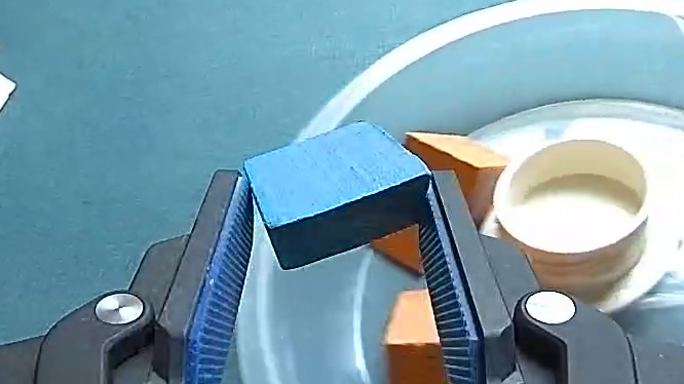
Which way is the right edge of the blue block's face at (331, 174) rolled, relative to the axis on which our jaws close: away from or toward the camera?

Toward.

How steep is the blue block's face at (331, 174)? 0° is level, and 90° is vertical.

19 degrees.

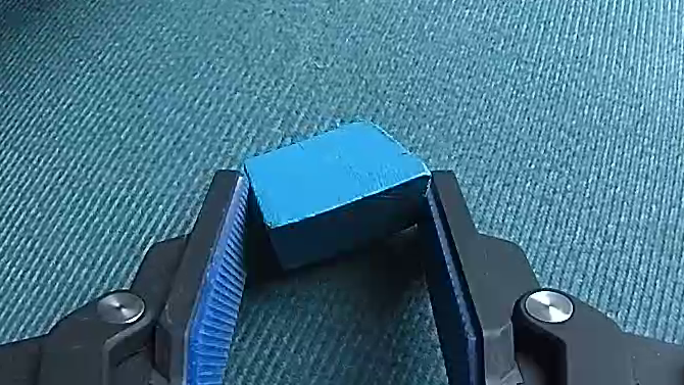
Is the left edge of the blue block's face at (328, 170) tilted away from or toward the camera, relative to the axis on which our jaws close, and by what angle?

Away by 10 degrees.

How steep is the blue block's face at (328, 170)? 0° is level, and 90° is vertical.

23 degrees.

